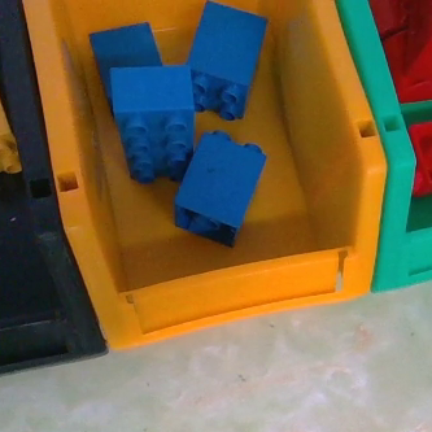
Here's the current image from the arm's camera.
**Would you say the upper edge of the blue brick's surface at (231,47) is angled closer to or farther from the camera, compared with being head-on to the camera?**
farther

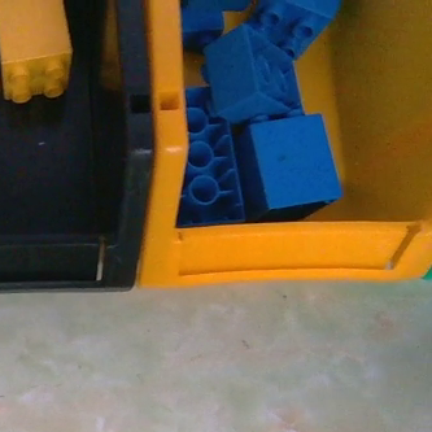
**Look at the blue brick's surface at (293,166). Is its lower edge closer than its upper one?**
yep

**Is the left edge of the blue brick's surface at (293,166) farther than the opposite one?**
nope

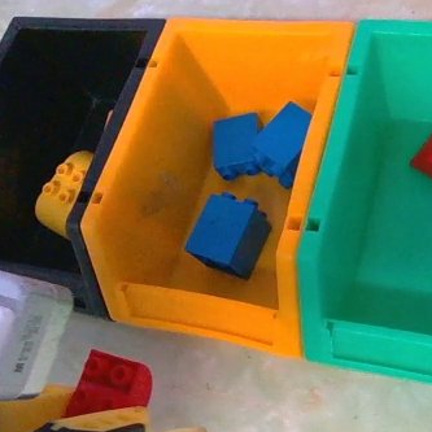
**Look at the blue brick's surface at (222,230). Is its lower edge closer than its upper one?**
yep

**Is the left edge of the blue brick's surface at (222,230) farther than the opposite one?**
yep

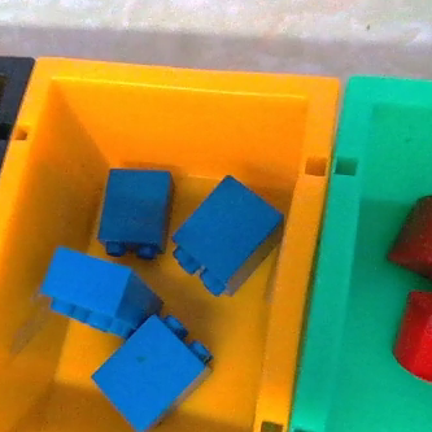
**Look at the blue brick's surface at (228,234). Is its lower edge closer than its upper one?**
yep

